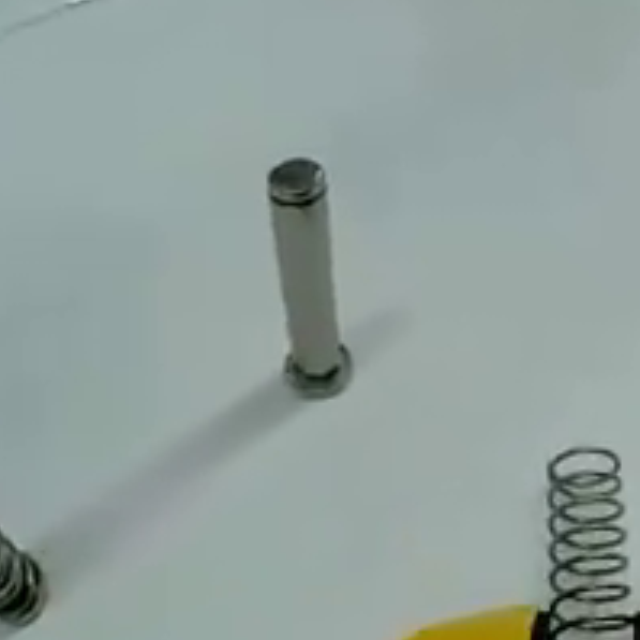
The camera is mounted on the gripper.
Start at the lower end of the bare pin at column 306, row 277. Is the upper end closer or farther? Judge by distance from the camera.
Closer

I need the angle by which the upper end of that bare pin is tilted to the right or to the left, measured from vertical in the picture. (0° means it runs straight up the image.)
7° left

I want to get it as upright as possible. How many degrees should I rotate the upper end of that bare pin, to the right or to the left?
0°

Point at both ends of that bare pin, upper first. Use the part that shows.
column 296, row 158 and column 323, row 395

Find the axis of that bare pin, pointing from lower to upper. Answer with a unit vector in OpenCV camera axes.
[-0.08, -0.68, -0.73]

